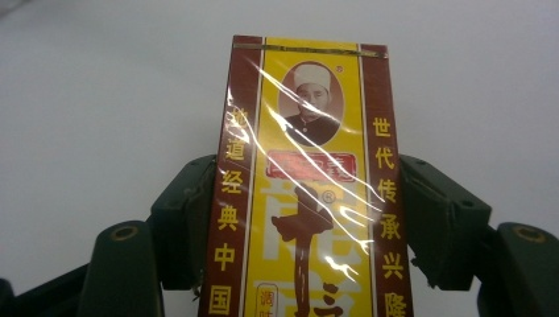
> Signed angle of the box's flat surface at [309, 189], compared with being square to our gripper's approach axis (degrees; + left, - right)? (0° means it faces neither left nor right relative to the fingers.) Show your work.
Normal (right, down, forward): (0.02, -0.34, -0.94)
Fingers: (-0.01, -0.31, 0.95)
Result: -1
